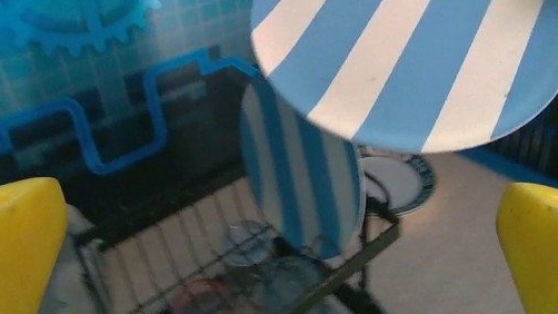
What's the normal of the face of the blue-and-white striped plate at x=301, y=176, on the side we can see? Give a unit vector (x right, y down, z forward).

x=-0.81, y=0.25, z=-0.53

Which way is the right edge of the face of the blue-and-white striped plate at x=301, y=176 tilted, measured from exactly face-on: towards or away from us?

towards

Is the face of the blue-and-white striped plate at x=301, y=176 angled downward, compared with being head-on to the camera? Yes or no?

yes

